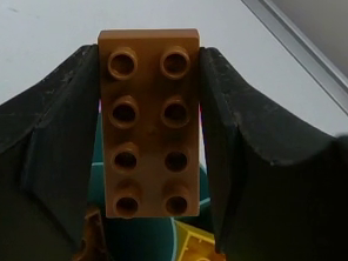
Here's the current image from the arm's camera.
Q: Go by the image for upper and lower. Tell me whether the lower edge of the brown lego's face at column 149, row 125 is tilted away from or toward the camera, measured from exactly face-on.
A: Away
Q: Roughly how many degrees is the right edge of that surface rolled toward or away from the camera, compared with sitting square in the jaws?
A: 1 degree away
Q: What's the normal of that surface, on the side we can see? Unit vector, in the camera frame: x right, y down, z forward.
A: x=0.03, y=0.39, z=-0.92
